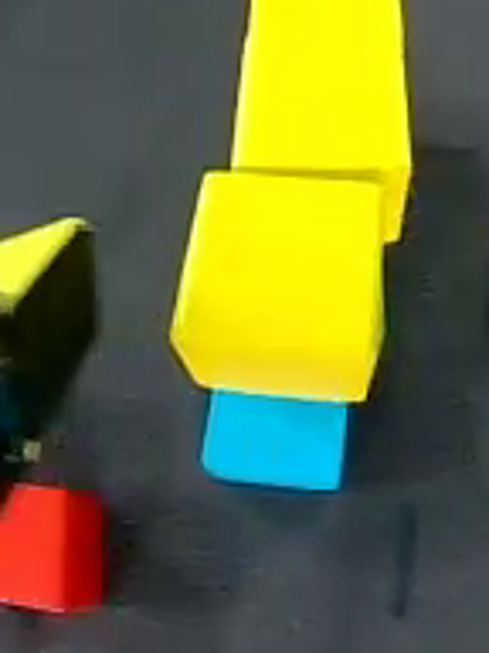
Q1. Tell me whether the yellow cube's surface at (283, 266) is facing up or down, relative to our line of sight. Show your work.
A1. Normal (right, down, forward): [-0.13, -0.31, -0.94]
Result: Up

